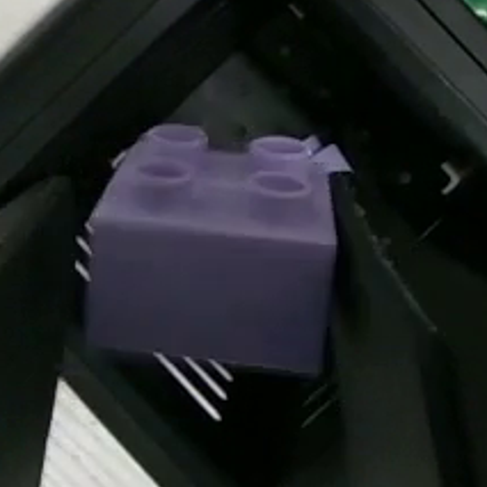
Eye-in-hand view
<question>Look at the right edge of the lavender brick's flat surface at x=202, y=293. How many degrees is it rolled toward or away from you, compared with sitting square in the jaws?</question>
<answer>5° toward.</answer>
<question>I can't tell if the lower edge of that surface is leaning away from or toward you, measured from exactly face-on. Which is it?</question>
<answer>Away.</answer>
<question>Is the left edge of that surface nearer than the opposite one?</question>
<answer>No.</answer>
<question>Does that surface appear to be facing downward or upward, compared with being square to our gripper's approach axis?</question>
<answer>Up.</answer>
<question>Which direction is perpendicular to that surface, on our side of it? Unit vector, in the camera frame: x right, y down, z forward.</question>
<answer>x=-0.08, y=0.42, z=-0.91</answer>
